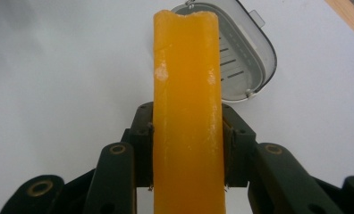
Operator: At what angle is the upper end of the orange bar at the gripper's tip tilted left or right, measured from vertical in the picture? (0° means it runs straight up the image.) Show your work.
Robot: Ends: upper column 182, row 8; lower column 190, row 213
Result: left by 2 degrees
